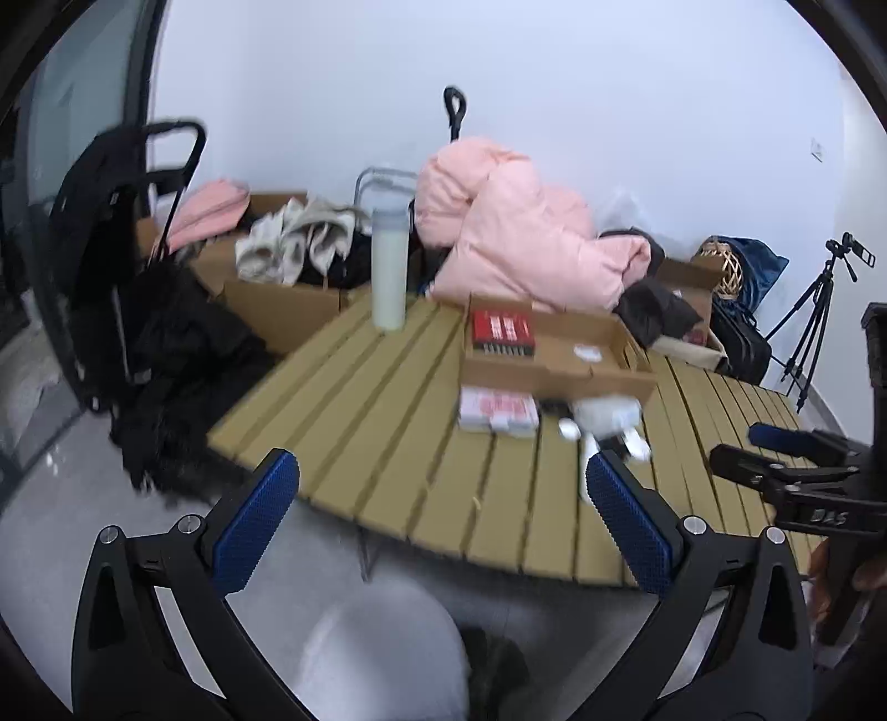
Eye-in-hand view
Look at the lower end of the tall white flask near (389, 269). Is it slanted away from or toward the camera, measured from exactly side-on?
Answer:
Away from the camera
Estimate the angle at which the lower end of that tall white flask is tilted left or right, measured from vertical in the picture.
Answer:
2 deg left
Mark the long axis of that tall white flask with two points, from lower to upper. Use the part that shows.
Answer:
(387, 330) and (391, 209)
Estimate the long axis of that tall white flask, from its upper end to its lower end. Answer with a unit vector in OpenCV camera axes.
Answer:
(-0.10, 0.81, 0.58)
